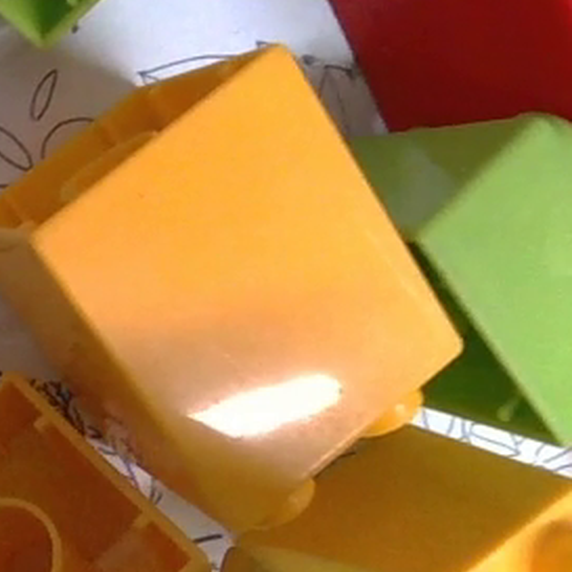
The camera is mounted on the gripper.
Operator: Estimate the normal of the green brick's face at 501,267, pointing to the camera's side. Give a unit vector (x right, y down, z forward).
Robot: (0.56, 0.09, -0.82)
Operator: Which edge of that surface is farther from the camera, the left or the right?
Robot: the right edge
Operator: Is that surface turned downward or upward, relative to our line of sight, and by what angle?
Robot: 6 degrees downward
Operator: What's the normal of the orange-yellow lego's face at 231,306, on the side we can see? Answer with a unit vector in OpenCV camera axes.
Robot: (0.56, 0.10, -0.82)
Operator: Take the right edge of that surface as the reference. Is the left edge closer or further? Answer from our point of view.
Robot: closer
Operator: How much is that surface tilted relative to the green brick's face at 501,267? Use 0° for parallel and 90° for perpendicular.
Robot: 1 degree
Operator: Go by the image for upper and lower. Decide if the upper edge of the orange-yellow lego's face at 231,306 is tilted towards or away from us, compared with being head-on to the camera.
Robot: towards us
